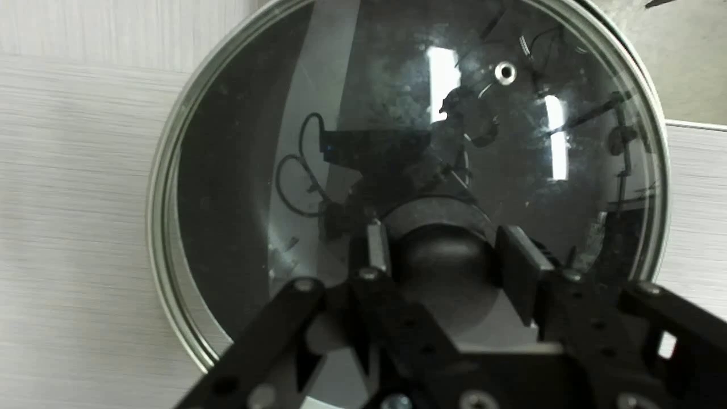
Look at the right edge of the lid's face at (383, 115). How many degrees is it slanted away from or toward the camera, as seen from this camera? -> 6° away from the camera.
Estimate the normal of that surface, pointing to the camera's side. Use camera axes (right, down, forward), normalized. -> x=0.06, y=0.20, z=-0.98
